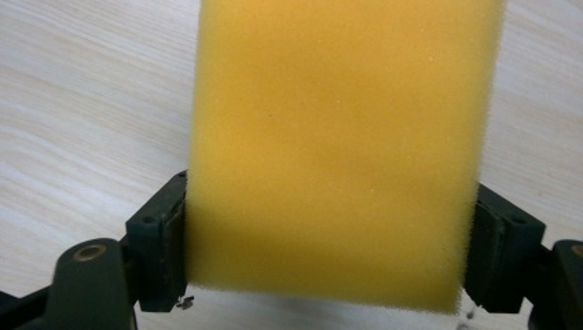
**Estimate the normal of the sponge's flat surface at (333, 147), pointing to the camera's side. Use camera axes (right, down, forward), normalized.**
x=-0.05, y=0.11, z=-0.99

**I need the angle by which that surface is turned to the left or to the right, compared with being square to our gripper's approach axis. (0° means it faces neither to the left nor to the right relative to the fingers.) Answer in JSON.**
{"direction": "left", "degrees": 3}

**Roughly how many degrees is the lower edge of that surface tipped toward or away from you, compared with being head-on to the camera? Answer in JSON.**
{"direction": "away", "degrees": 3}

